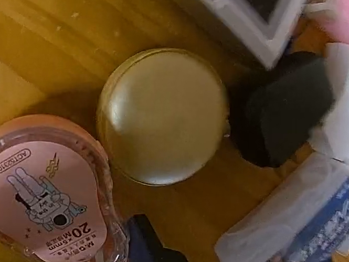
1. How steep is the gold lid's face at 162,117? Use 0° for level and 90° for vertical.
1 deg
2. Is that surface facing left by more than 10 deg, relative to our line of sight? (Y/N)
N
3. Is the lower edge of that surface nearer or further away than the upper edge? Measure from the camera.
further away
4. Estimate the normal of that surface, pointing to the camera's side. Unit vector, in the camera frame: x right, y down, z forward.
[0.45, 0.25, -0.86]
